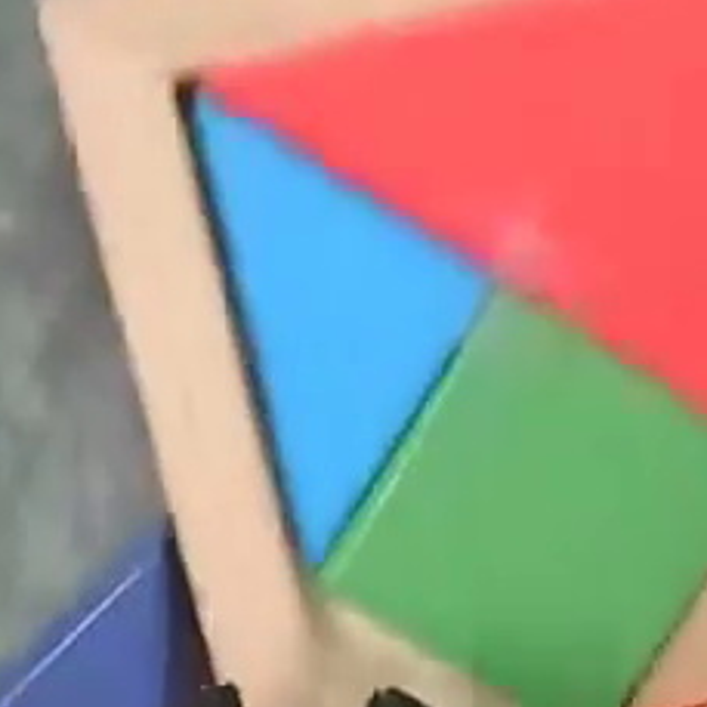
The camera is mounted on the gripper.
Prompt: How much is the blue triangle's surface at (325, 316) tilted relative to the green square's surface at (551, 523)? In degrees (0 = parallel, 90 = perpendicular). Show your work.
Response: Normal (right, down, forward): x=0.11, y=0.10, z=-0.99
Other normal: x=0.12, y=0.09, z=-0.99
Result: 1 deg

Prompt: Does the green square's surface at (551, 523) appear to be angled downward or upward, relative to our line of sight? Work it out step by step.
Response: Normal (right, down, forward): x=0.12, y=0.09, z=-0.99
Result: Downward

